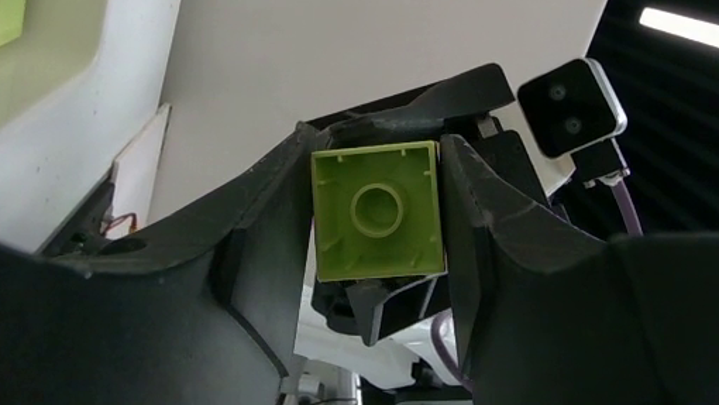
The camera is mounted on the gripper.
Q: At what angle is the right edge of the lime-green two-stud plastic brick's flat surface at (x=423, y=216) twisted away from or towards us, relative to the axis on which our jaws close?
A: Towards us by 4 degrees
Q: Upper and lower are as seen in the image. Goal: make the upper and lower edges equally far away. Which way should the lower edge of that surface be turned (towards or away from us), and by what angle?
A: Turn it towards us by 6 degrees
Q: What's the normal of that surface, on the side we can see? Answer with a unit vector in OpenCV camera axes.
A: x=-0.16, y=0.09, z=-0.98
